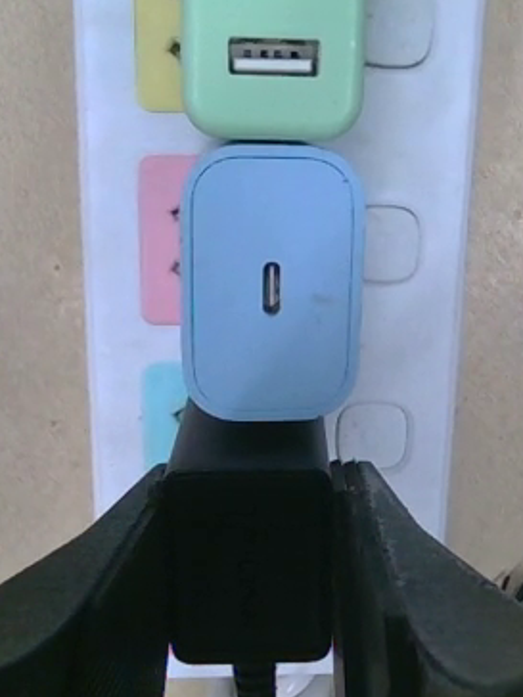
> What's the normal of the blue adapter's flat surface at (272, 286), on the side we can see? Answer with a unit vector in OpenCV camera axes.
x=0.02, y=0.19, z=-0.98
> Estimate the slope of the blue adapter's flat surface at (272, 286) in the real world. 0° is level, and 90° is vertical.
5°
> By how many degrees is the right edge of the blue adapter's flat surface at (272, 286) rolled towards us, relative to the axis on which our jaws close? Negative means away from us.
-4
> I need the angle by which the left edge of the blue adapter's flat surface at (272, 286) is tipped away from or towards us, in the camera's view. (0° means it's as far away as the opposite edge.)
Towards us by 2°
